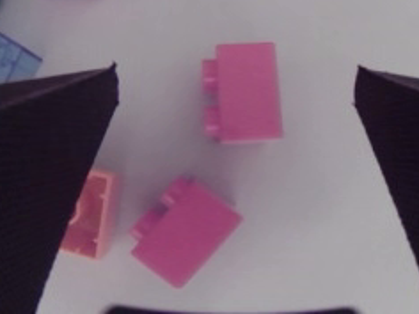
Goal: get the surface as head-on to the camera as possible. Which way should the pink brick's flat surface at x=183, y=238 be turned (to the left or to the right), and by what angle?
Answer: Turn it to the right by 3 deg
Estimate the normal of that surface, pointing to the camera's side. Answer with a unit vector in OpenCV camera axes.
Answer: x=0.01, y=0.00, z=-1.00
